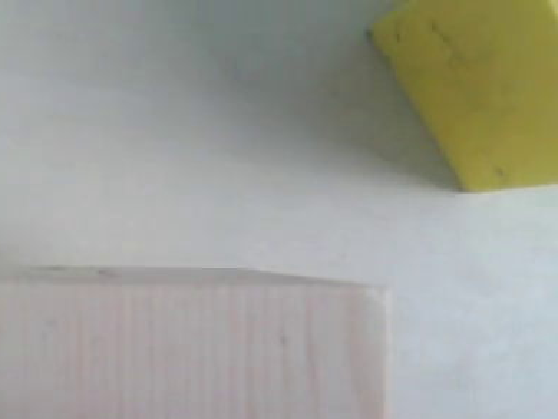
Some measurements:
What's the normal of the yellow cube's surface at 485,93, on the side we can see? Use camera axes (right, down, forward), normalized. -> (-0.77, 0.55, -0.33)
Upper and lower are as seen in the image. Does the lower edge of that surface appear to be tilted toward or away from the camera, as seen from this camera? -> Away from the camera.
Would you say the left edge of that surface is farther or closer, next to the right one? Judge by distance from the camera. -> Farther.
